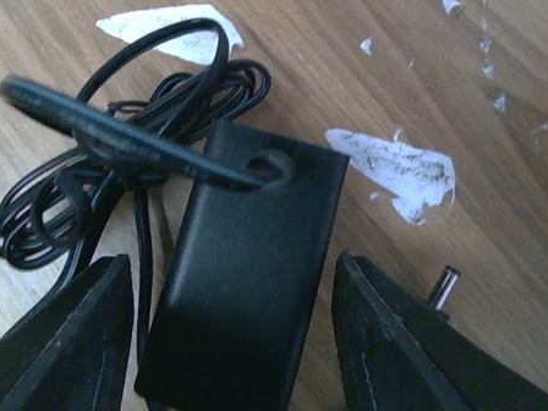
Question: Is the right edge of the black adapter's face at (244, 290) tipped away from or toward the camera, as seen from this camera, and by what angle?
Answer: 0°

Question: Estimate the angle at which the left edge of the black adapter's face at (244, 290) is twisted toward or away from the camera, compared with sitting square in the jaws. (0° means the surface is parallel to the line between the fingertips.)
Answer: Away from the camera by 1°

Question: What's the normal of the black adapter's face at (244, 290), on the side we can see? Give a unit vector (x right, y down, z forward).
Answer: (0.06, 0.01, -1.00)

